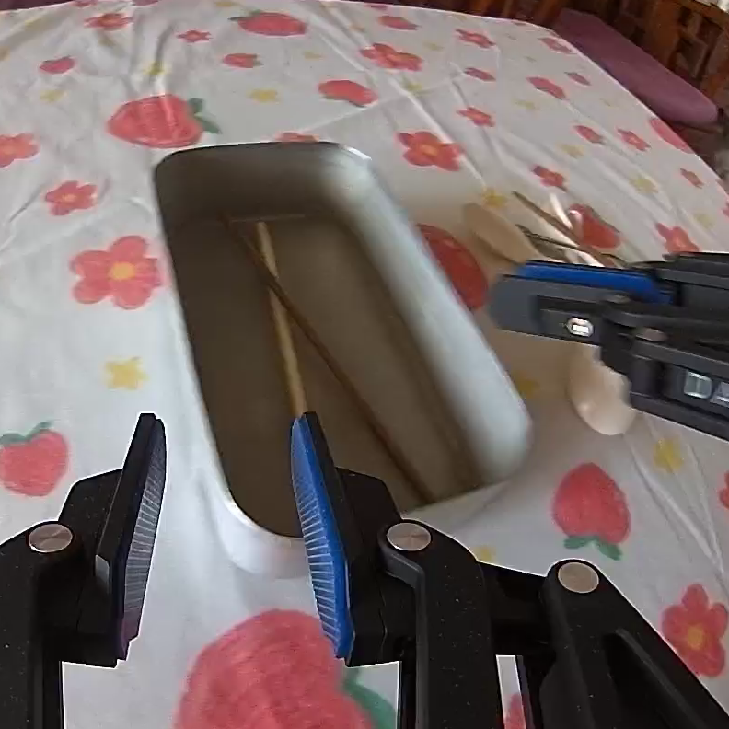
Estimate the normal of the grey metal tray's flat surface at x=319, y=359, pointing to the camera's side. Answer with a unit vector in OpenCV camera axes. [0.25, -0.56, -0.79]
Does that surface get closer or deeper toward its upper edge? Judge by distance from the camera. deeper
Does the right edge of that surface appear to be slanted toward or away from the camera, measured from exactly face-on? away
